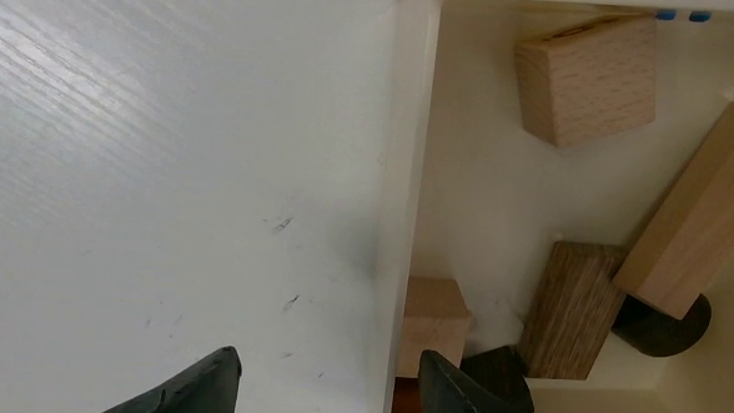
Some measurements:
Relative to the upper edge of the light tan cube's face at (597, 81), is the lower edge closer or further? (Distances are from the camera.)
further
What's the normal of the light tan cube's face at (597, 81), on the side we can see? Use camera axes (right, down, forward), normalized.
(0.06, 0.33, -0.94)
